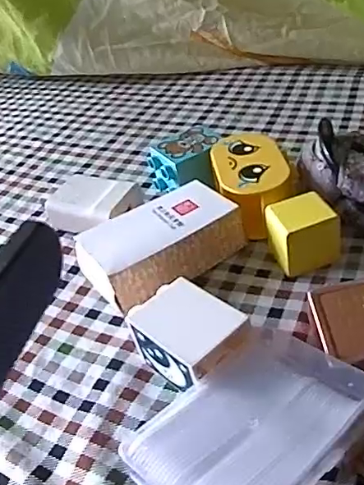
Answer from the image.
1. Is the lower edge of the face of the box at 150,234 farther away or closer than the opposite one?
Closer
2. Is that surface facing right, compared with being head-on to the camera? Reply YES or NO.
NO
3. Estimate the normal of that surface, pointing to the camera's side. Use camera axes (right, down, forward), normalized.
(-0.18, -0.75, -0.63)
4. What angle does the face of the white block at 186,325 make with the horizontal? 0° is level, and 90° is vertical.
1 degree
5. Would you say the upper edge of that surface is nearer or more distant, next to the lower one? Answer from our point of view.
More distant
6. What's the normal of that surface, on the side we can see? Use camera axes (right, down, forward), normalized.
(-0.17, -0.74, -0.65)
